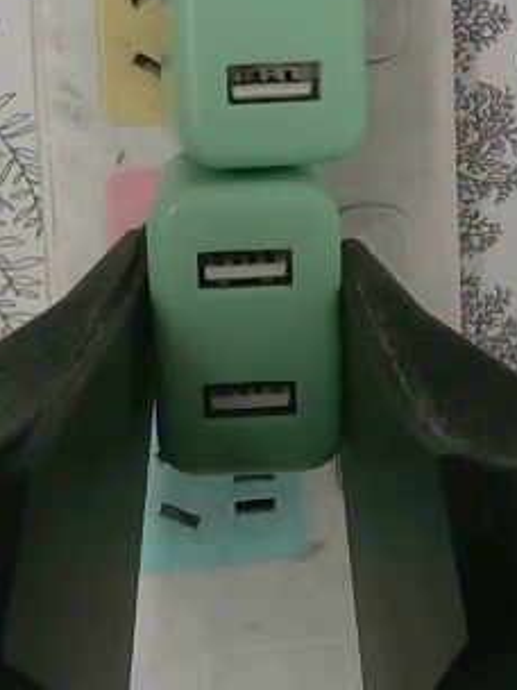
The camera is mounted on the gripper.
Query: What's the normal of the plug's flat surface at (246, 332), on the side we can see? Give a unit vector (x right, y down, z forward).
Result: x=0.08, y=0.30, z=-0.95
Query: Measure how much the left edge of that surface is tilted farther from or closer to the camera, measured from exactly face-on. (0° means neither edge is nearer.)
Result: 4 degrees closer
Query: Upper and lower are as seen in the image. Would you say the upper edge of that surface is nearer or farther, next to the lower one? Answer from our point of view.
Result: nearer
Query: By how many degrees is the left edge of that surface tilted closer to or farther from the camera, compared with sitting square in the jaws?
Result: 5 degrees closer
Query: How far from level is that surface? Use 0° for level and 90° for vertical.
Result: 2 degrees
